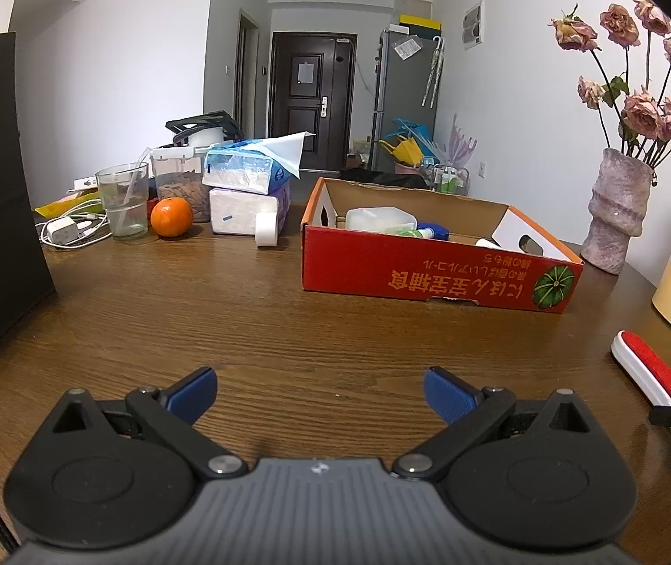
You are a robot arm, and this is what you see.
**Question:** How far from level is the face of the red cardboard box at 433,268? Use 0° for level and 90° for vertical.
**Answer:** 87°.

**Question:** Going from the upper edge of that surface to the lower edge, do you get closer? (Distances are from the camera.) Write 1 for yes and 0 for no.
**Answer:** 0

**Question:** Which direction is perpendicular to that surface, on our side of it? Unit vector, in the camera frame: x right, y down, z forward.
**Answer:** x=-0.04, y=0.54, z=-0.84

